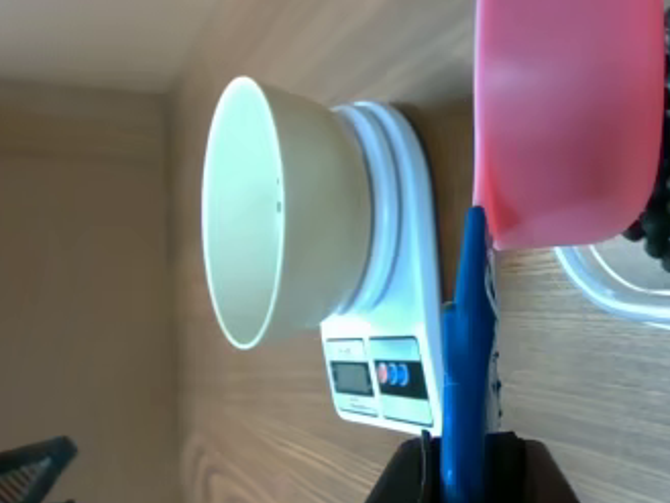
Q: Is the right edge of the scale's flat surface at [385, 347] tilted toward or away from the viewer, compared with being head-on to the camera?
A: toward
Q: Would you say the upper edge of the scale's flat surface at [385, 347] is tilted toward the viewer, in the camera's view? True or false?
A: true
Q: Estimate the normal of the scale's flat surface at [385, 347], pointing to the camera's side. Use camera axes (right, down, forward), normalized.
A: (-0.90, 0.12, -0.41)
